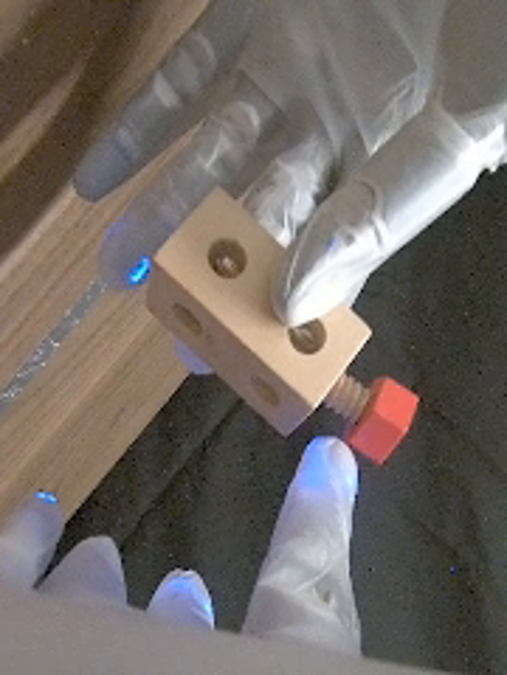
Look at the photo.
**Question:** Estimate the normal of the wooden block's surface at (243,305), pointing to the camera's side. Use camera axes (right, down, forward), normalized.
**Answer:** x=0.23, y=-0.42, z=-0.88

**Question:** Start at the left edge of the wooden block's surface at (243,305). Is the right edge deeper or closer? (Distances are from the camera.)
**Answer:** Deeper.

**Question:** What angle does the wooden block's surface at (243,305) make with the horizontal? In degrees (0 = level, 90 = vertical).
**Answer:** 84°.

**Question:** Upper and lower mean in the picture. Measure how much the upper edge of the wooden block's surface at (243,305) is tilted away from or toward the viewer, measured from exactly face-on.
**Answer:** Away from the viewer by 28°.

